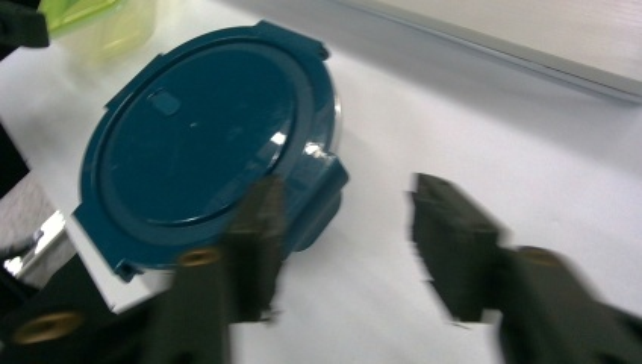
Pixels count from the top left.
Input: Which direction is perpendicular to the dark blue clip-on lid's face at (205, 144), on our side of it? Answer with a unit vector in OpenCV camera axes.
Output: [-0.27, -0.41, -0.87]
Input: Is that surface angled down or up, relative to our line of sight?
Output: Up
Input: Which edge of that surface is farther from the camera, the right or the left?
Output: Left
